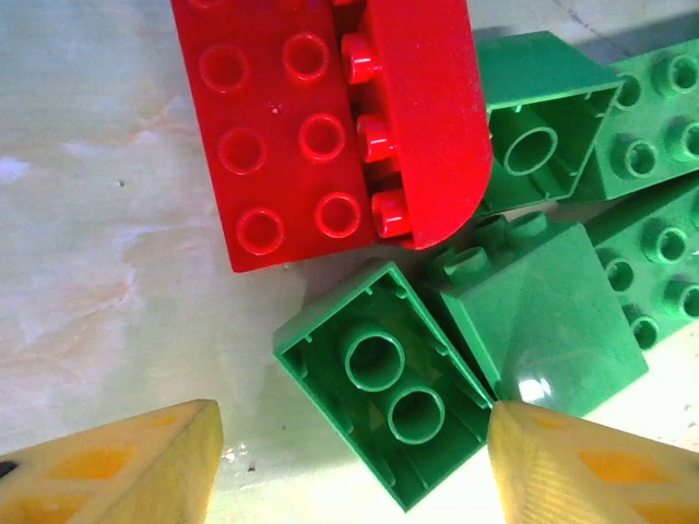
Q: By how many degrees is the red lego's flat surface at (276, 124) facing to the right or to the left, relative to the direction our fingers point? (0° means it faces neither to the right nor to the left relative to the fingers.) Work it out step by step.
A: Normal (right, down, forward): x=0.11, y=0.09, z=-0.99
Fingers: x=0.02, y=-0.49, z=0.87
Result: 8 degrees to the right
